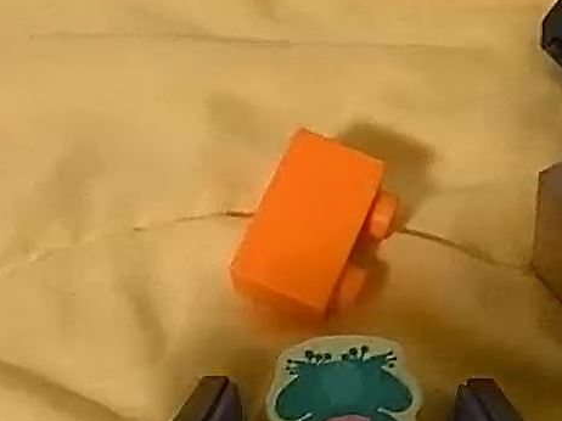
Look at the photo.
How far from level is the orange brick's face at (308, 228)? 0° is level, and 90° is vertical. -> 12°
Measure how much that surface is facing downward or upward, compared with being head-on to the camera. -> 20° up
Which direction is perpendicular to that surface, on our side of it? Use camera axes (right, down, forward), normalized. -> x=-0.02, y=-0.37, z=-0.93
